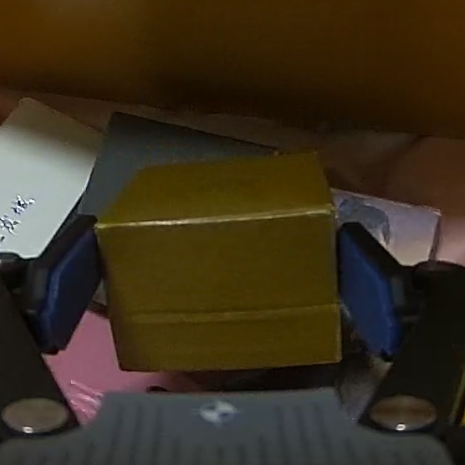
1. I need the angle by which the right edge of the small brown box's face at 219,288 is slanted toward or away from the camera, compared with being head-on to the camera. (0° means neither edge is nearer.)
4° toward the camera.
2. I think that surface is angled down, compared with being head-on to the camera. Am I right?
Yes.
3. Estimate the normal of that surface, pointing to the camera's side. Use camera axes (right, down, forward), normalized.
(-0.05, 0.29, -0.96)
